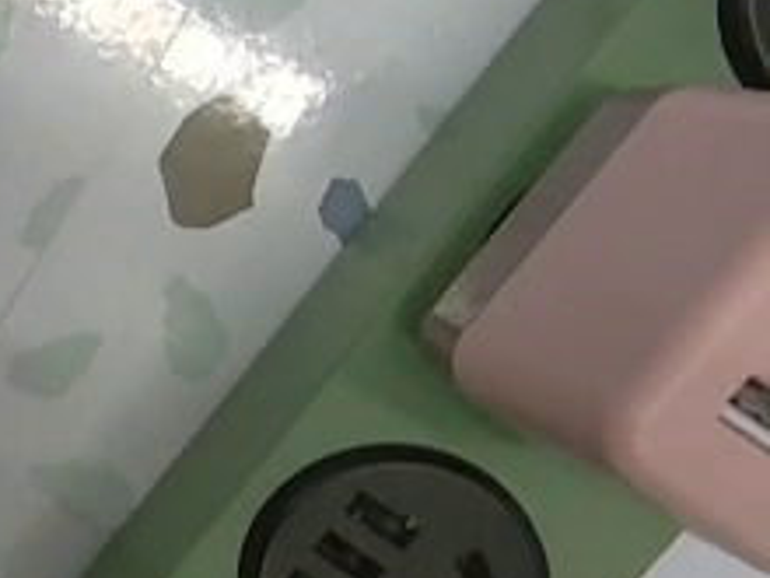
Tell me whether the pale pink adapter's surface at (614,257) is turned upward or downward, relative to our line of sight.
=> up
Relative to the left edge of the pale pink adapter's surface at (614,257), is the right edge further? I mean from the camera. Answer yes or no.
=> no
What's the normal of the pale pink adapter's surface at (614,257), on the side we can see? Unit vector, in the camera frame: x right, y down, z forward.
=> (-0.73, -0.56, -0.39)
